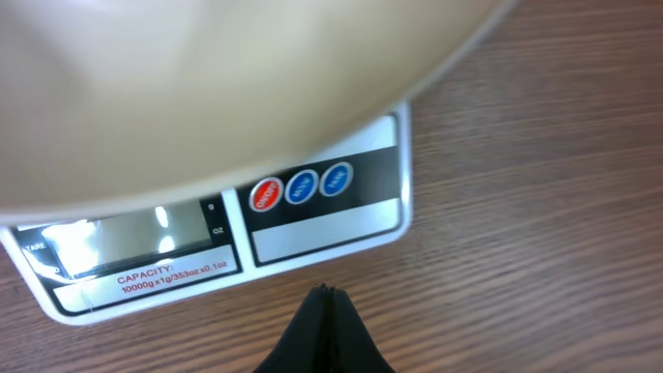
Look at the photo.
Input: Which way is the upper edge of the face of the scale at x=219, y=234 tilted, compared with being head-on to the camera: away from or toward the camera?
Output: Toward.
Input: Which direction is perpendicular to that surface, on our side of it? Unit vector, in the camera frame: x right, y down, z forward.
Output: x=0.27, y=0.33, z=-0.90
